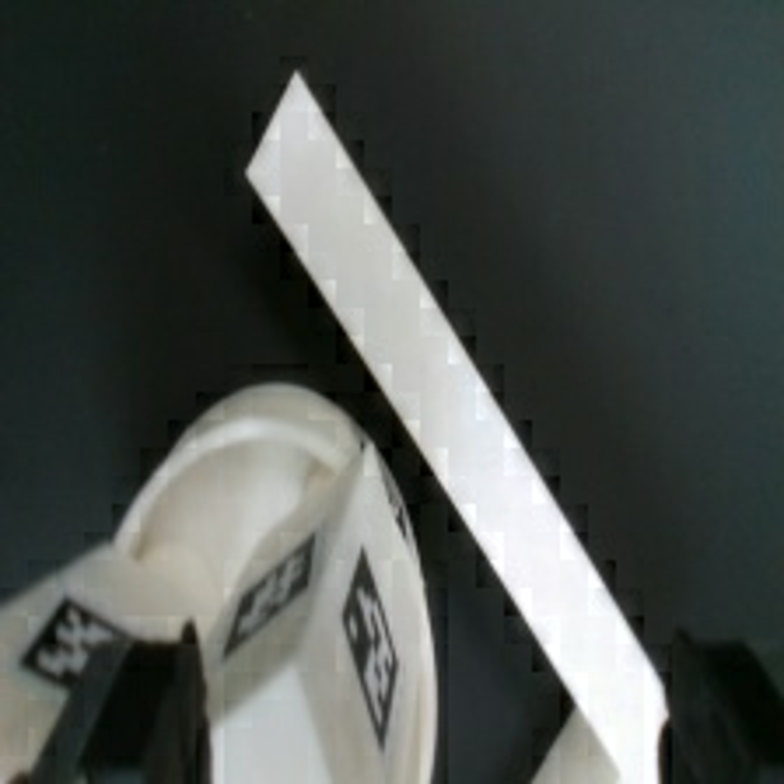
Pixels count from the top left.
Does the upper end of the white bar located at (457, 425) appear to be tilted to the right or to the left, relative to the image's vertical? left
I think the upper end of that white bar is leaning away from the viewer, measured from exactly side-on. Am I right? nope
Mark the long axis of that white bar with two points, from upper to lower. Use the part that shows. (270, 124) and (666, 760)
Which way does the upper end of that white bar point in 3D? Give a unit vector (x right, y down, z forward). x=-0.73, y=-0.65, z=-0.20
